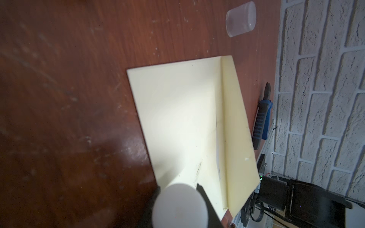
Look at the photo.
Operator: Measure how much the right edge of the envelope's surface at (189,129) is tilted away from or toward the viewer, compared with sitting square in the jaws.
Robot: away from the viewer by 45°
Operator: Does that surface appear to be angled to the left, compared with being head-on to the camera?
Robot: no
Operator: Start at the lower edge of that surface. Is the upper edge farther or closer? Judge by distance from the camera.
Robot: closer
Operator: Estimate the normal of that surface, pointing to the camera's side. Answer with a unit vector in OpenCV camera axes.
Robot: x=0.73, y=0.09, z=-0.68
